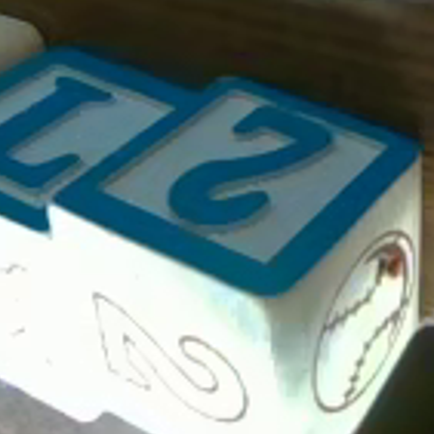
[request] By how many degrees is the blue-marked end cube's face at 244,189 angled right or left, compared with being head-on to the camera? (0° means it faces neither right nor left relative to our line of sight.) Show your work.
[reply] Normal (right, down, forward): x=-0.10, y=-0.76, z=-0.64
Result: 8 degrees left.
